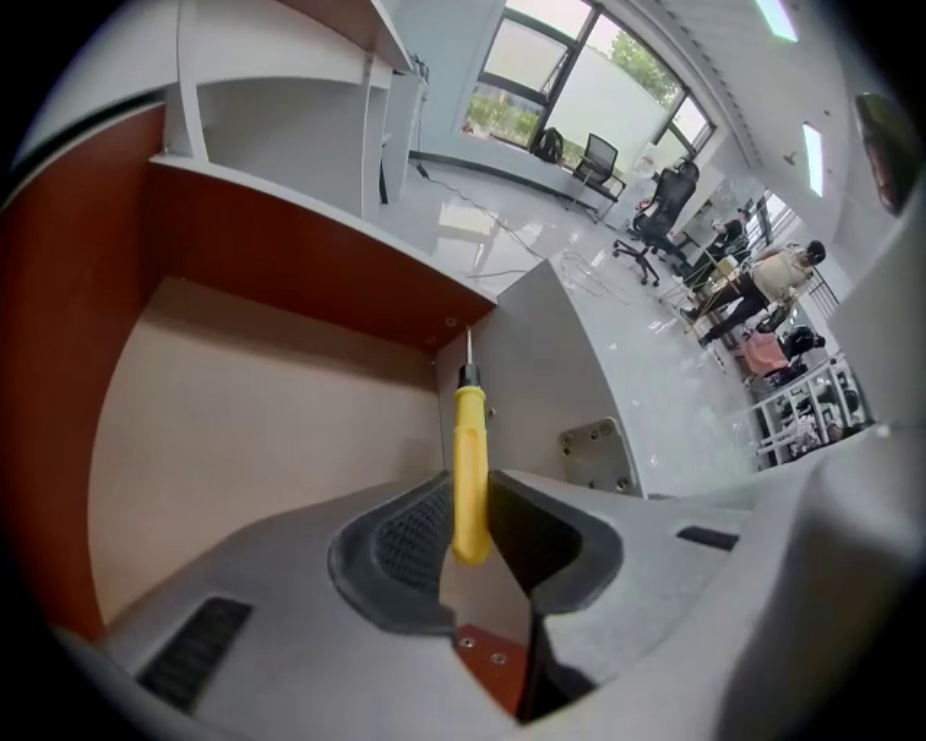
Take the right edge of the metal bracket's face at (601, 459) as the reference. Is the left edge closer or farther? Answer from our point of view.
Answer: Farther
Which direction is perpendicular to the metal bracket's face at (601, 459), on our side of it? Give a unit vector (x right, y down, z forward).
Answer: [-0.76, -0.17, -0.63]
